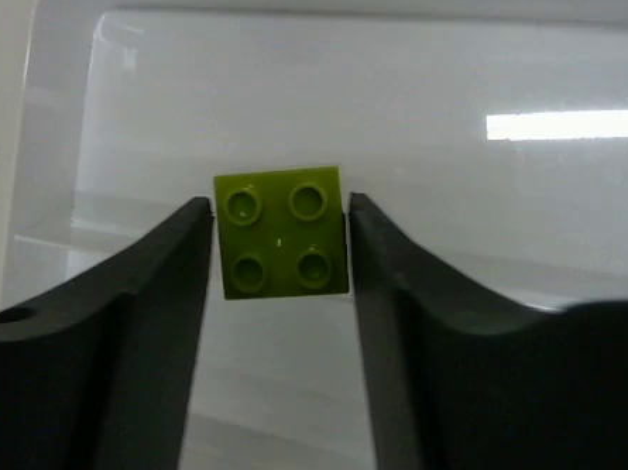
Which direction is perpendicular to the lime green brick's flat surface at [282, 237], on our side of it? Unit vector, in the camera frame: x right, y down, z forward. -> x=-0.08, y=0.04, z=-1.00
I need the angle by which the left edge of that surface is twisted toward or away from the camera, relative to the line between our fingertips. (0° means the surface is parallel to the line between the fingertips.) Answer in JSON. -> {"direction": "away", "degrees": 6}
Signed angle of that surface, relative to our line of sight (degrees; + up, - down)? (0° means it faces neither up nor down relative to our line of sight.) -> -3
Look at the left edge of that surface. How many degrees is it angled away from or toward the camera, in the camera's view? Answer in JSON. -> {"direction": "away", "degrees": 8}
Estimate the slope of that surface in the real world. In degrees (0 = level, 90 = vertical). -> 11°
